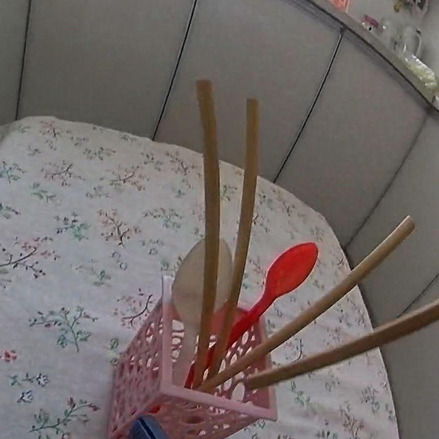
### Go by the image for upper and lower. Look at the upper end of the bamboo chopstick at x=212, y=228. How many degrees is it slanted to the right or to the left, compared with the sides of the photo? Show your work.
Ends: upper x=203, y=80; lower x=198, y=377
Result: Right by 1°

